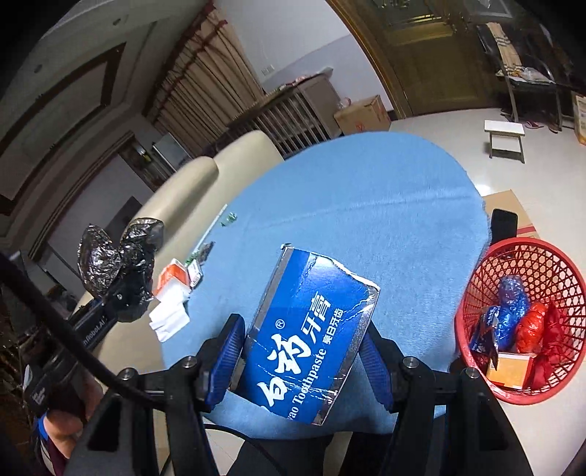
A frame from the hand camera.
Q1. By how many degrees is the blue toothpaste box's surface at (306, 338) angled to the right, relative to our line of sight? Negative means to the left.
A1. -4

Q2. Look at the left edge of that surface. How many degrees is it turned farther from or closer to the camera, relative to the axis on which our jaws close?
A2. Farther by 6°

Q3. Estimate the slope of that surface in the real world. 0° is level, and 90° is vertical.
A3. 41°

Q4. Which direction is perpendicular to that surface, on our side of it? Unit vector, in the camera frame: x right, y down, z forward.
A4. [-0.12, -0.30, -0.95]

